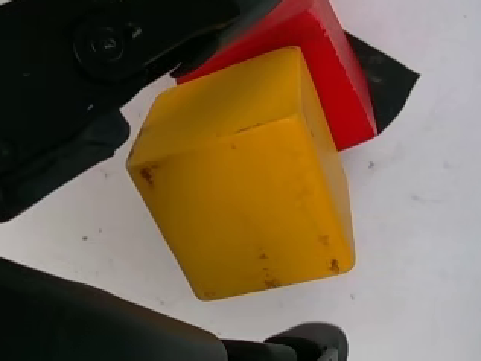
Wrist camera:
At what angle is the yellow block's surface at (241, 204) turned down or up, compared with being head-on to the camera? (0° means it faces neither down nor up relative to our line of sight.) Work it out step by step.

Normal (right, down, forward): (-0.08, 0.53, -0.85)
Result: down by 34 degrees

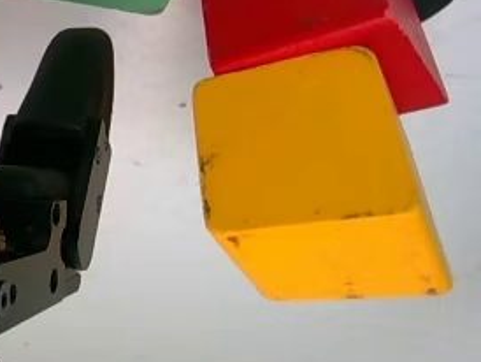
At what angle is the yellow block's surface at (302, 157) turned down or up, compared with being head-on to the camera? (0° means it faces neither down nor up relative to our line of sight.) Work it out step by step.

Normal (right, down, forward): (-0.29, -0.42, -0.86)
Result: up by 27 degrees

